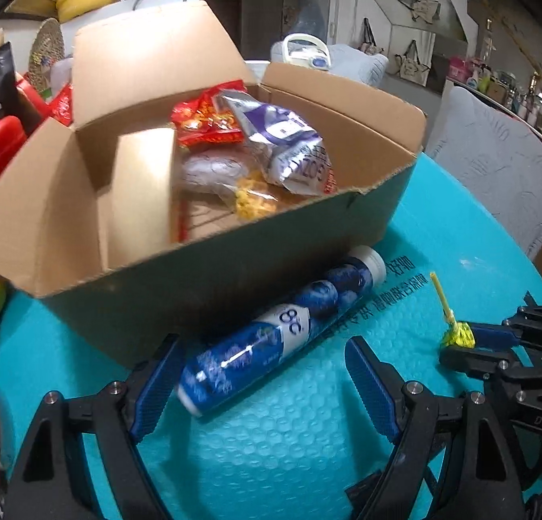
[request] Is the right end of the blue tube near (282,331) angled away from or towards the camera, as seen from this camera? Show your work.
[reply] Ends: right (380,256); left (179,398)
Axis, left to right (right, down, forward): x=0.79, y=-0.45, z=0.42
Result: away from the camera
